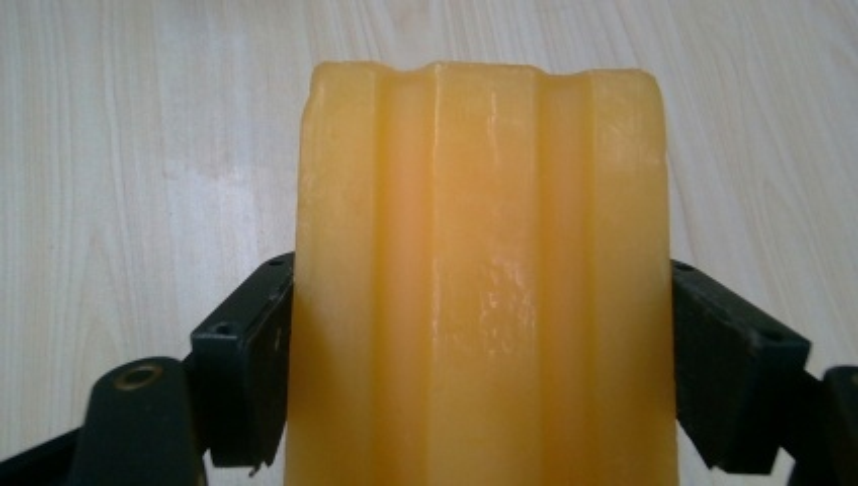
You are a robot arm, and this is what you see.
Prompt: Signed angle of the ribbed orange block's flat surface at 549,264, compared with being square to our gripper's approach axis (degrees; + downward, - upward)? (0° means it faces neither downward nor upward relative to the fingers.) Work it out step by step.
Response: Normal (right, down, forward): [-0.01, -0.09, -1.00]
Fingers: [-0.01, -0.31, 0.95]
Result: -23

